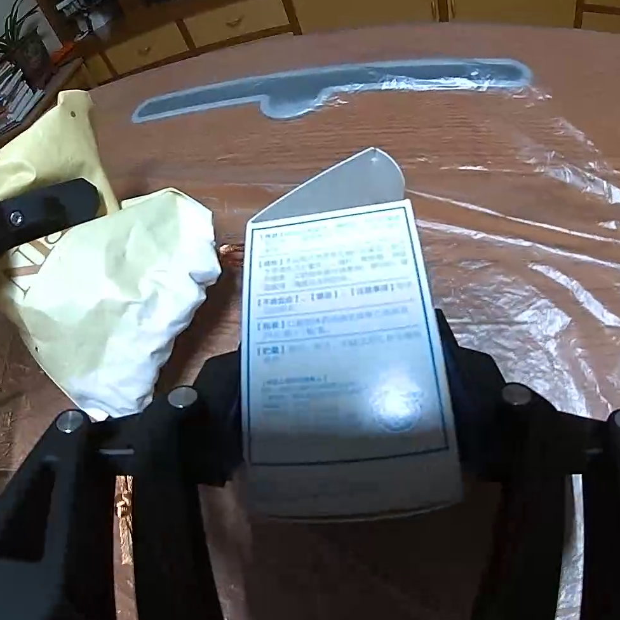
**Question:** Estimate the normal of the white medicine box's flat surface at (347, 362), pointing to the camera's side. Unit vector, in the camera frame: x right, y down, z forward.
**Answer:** x=-0.22, y=-0.36, z=-0.90

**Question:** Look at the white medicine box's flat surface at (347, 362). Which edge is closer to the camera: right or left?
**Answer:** Right.

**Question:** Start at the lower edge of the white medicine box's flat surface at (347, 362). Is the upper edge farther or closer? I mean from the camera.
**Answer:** Farther.

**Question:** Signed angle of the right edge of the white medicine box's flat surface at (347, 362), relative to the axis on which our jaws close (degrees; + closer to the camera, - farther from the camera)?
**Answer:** 8

